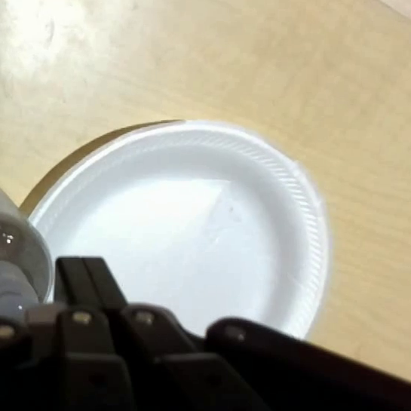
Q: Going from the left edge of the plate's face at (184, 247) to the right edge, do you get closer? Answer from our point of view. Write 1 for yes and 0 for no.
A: 0
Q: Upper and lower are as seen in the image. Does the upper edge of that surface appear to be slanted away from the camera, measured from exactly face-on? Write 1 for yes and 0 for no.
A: 0
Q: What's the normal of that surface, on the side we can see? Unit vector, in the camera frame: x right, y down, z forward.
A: [0.49, 0.26, -0.83]
